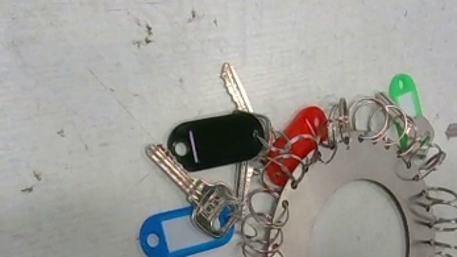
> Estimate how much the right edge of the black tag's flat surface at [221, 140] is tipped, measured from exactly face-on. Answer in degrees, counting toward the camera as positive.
-27
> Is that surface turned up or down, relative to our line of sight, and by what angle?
0 degrees.
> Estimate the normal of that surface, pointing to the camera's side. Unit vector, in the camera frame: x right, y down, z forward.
(0.46, -0.01, -0.89)
